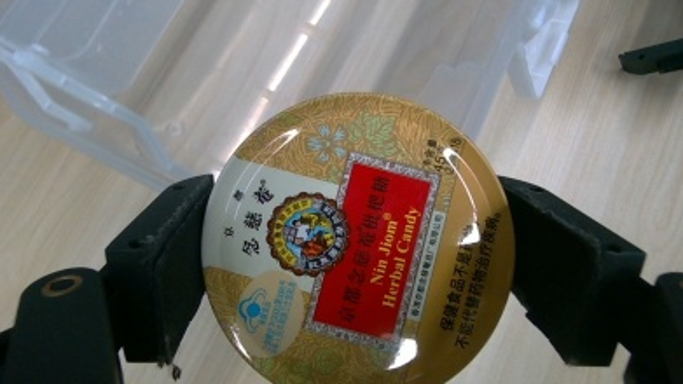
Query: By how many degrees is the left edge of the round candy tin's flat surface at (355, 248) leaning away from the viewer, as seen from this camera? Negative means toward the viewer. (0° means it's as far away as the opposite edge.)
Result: -4
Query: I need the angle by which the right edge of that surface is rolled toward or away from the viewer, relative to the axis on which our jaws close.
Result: Toward the viewer by 1 degree
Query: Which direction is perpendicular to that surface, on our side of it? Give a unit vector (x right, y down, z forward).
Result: [0.04, 0.01, -1.00]
